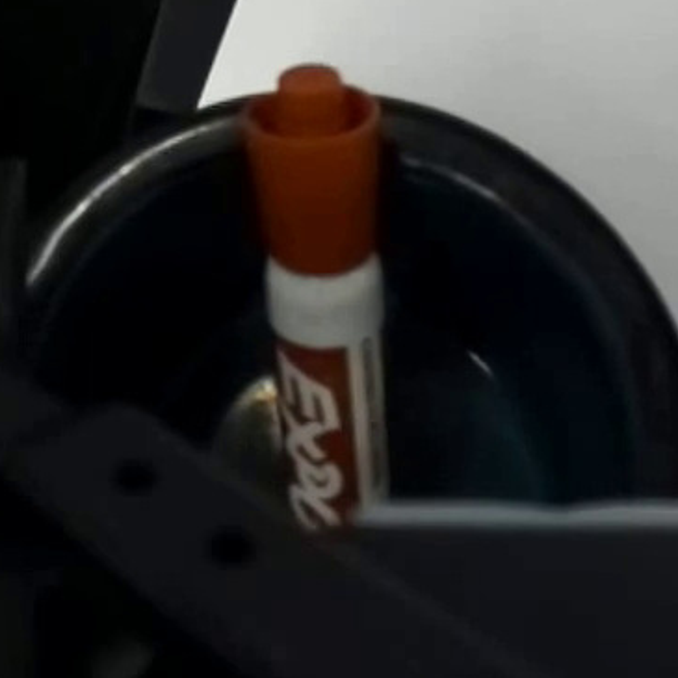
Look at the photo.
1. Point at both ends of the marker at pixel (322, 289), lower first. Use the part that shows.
(338, 528) and (308, 65)
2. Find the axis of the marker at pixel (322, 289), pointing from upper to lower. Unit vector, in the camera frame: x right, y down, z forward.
[0.04, 0.80, 0.60]
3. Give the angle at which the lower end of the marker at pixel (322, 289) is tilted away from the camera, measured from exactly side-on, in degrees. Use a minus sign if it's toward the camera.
36
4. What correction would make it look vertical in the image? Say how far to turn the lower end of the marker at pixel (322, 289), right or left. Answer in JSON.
{"turn": "left", "degrees": 4}
